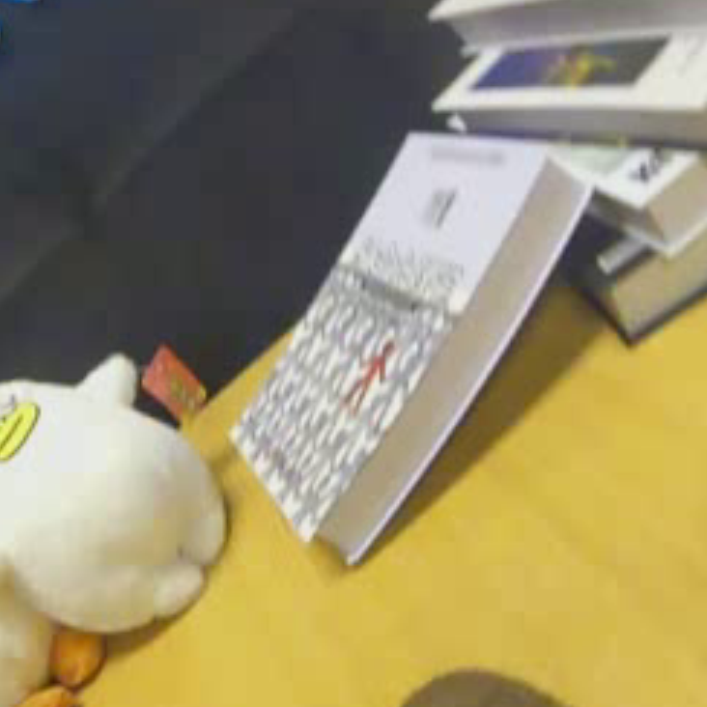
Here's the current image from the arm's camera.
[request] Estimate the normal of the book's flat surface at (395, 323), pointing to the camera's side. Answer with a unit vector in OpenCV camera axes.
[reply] x=-0.77, y=-0.48, z=-0.42
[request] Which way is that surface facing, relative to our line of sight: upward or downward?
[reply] Up.
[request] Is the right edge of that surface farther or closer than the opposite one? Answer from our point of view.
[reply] Closer.
